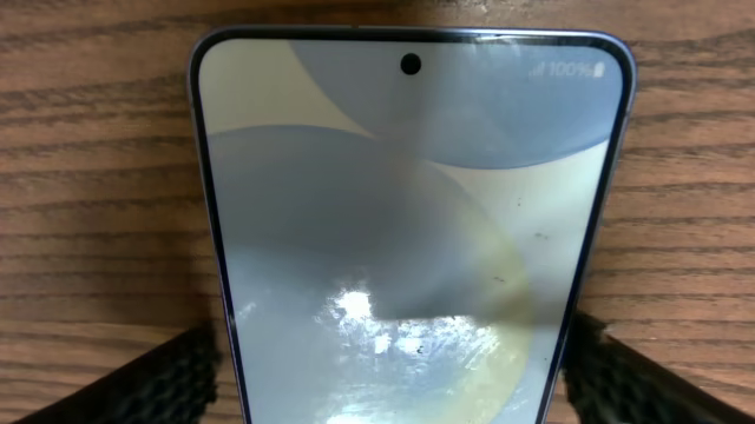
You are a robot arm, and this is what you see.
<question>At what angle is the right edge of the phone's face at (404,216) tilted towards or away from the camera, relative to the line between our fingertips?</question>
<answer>0 deg.</answer>
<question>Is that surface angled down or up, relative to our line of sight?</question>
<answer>Down.</answer>
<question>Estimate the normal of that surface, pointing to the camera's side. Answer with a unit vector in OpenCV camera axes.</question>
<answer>[0.00, 0.38, -0.92]</answer>
